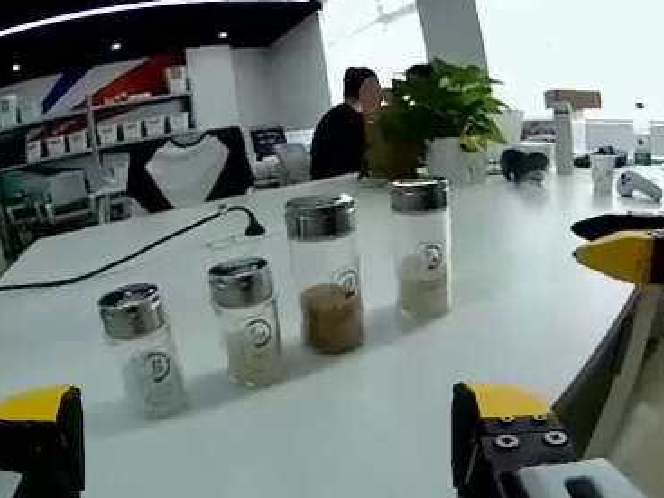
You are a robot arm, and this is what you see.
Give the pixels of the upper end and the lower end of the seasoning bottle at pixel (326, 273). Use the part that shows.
(319, 195) and (332, 352)
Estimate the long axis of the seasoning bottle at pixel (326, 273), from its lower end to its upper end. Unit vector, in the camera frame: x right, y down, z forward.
[-0.08, -0.96, -0.25]
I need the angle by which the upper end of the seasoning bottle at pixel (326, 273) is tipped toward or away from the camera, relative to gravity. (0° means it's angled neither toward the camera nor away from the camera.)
2 degrees away
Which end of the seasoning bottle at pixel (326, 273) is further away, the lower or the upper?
Lower
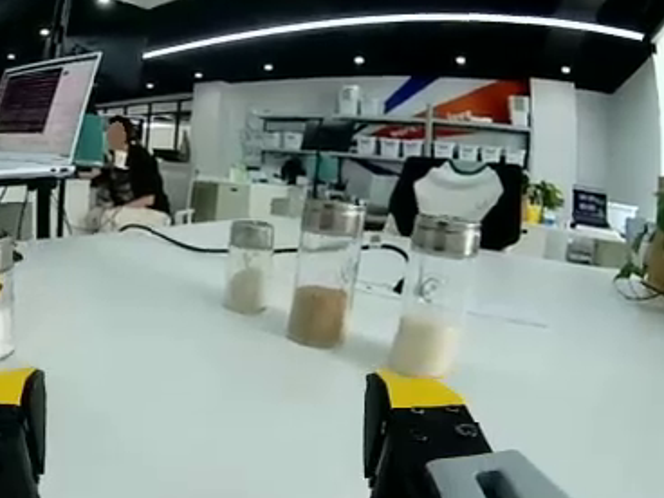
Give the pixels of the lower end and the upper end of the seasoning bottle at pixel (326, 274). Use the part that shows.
(313, 346) and (335, 200)
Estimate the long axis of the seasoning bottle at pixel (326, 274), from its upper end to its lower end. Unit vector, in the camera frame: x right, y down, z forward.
[-0.13, 0.99, 0.07]
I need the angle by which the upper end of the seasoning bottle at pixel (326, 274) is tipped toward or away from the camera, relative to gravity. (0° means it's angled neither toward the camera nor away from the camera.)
5 degrees away
